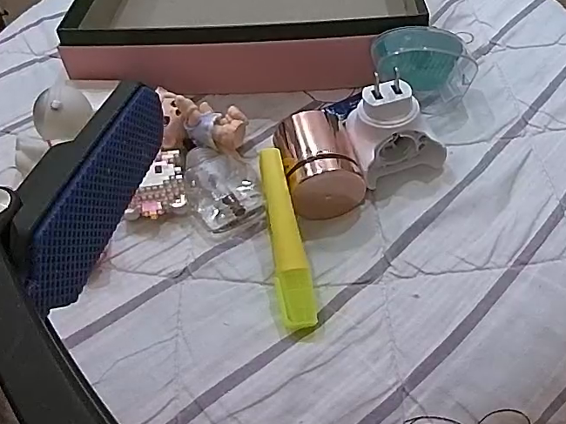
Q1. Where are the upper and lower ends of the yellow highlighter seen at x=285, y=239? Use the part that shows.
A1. x=269, y=147 and x=304, y=329

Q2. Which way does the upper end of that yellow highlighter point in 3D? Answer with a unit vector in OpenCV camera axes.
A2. [-0.14, -0.91, 0.38]

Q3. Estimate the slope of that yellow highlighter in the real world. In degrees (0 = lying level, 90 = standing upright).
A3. 14 deg

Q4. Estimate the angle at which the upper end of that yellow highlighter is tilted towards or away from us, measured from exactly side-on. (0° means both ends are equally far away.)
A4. 20 deg away from us

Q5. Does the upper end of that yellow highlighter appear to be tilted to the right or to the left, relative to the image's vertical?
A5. to the left

